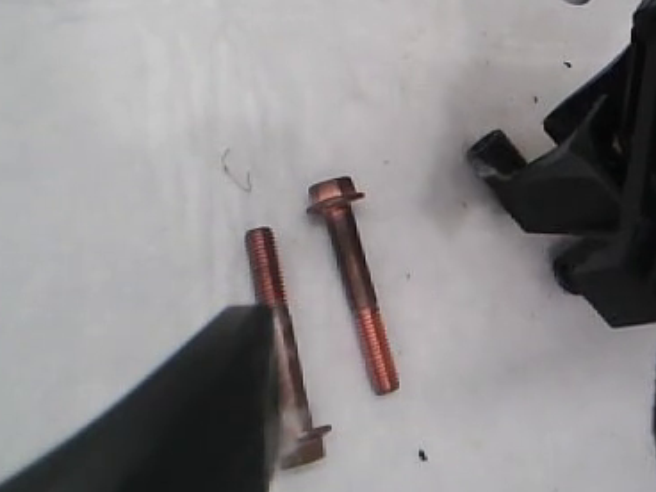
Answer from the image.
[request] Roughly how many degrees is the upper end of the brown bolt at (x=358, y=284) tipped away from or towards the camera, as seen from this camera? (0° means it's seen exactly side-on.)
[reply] 0 deg
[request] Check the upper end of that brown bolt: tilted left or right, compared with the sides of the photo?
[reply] left
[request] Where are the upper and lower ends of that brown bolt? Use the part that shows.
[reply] (x=328, y=180) and (x=389, y=393)
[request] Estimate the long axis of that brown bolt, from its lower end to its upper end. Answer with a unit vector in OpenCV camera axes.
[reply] [-0.28, -0.96, 0.06]
